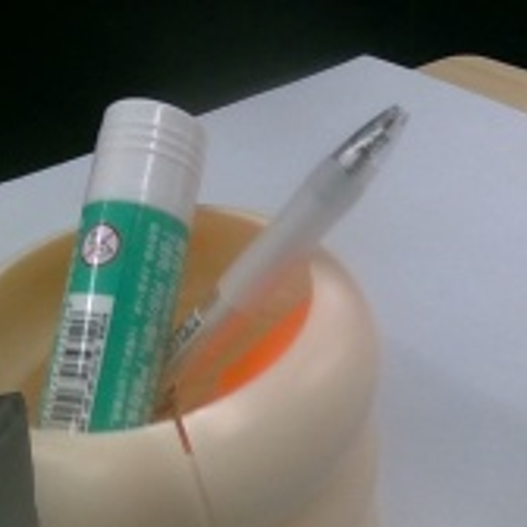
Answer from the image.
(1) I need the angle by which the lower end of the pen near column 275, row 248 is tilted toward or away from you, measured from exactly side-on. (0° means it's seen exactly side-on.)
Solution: Away from me by 16°.
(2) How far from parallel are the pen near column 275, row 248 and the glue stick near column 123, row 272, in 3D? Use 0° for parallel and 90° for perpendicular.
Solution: 51°.
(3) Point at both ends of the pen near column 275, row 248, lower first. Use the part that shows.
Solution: column 154, row 375 and column 405, row 113
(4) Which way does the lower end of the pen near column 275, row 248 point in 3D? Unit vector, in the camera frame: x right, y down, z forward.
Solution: [-0.67, 0.69, 0.29]
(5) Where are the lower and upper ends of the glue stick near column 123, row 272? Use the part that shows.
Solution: column 91, row 435 and column 157, row 102
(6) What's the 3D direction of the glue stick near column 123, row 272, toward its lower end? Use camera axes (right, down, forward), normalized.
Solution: [-0.14, 0.92, -0.36]
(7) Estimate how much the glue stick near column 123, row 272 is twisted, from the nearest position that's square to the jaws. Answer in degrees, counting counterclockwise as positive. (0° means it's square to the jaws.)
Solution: -9
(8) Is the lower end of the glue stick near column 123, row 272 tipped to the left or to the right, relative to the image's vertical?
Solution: To the left.
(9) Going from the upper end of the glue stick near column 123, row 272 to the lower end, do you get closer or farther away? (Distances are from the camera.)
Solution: Closer.
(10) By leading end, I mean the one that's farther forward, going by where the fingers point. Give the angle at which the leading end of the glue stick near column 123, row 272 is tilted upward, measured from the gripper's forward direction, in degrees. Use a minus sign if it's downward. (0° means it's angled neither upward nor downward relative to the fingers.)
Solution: 60
